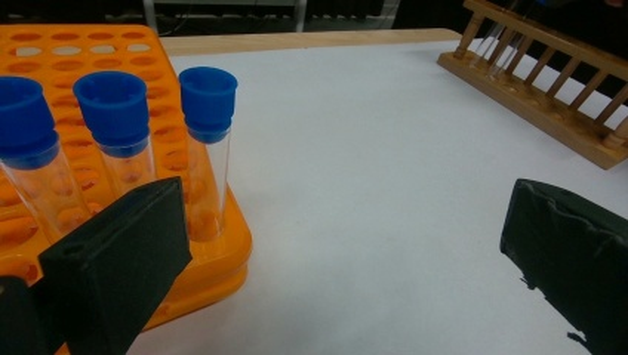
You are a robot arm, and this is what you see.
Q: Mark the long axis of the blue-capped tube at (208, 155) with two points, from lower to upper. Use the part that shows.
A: (207, 240) and (209, 67)
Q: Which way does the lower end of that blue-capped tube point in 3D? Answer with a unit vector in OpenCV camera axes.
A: [-0.24, 0.68, 0.69]
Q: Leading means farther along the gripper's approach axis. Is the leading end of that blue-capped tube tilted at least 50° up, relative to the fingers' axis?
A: No
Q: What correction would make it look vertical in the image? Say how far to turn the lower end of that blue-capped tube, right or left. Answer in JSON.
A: {"turn": "right", "degrees": 1}
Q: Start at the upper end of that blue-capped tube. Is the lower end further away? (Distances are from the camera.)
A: Yes
